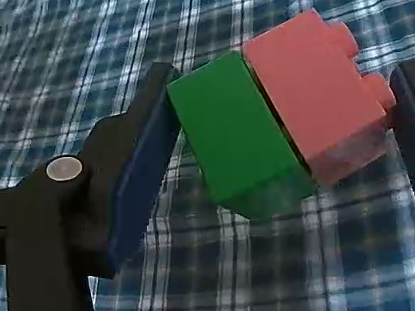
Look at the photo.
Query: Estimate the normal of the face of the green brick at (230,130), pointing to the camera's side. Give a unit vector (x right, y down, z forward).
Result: (-0.30, -0.24, -0.92)
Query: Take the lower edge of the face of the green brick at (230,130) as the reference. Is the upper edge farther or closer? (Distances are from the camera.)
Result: Farther.
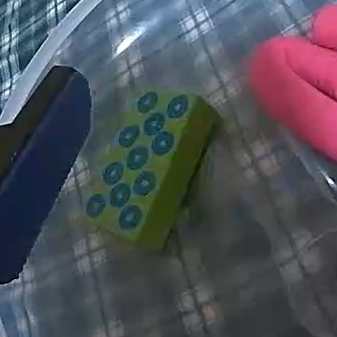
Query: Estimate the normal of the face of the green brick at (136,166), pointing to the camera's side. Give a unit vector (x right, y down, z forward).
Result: (-0.54, -0.40, -0.75)
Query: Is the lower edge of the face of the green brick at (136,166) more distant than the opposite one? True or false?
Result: False.
